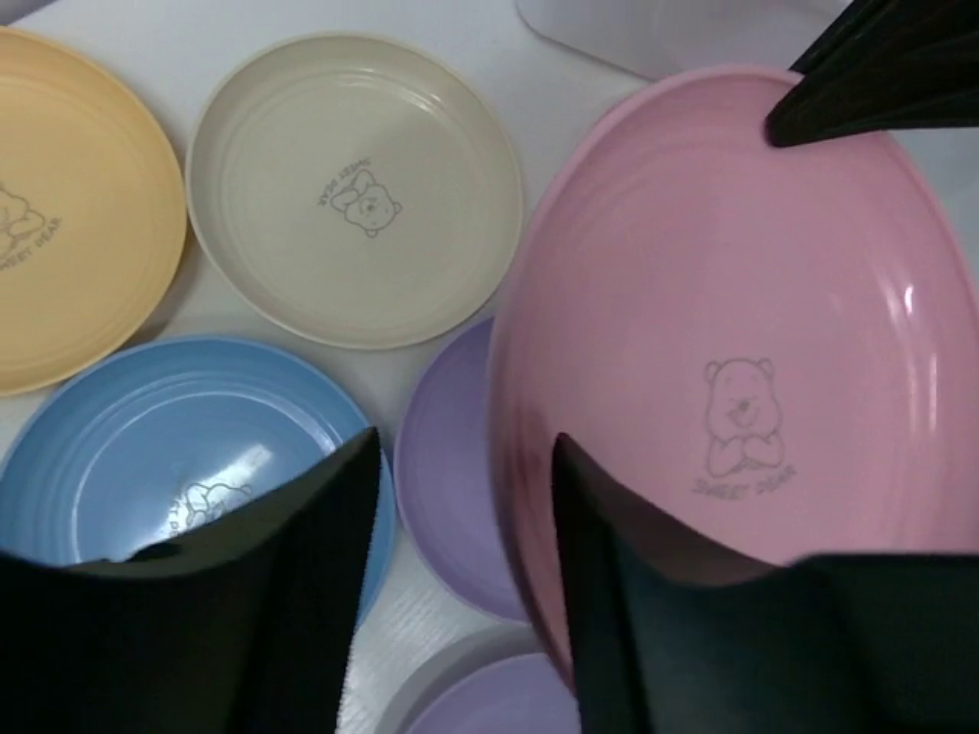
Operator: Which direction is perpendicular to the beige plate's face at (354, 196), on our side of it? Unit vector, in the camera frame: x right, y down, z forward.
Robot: (0.27, -0.12, -0.96)
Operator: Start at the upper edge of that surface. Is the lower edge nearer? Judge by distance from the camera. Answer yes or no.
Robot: yes
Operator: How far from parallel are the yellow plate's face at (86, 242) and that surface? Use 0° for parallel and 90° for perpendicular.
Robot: 2 degrees
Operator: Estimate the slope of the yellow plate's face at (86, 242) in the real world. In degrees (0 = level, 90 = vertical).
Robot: 2 degrees
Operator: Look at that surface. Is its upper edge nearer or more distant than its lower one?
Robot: more distant
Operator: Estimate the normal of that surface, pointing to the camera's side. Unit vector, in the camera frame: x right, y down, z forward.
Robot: (0.24, -0.12, -0.96)
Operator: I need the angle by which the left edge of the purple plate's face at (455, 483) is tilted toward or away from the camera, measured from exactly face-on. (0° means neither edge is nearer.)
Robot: toward by 12 degrees
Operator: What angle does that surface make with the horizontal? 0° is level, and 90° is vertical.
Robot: 1 degree
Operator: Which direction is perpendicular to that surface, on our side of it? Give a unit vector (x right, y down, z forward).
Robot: (0.27, -0.11, -0.96)
